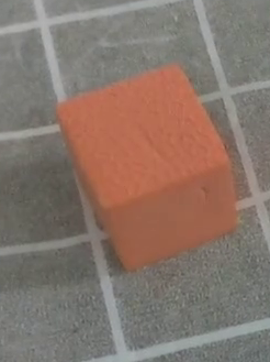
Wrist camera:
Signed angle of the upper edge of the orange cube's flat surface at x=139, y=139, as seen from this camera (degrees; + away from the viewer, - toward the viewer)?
35

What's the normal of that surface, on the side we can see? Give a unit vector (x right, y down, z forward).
x=-0.08, y=-0.54, z=-0.84

